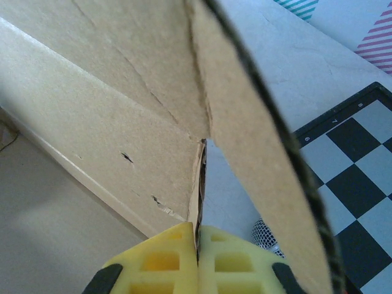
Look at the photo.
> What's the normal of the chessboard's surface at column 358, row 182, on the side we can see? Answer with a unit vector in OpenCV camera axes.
[-0.03, -0.43, -0.90]
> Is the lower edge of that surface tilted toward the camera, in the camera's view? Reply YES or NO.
YES
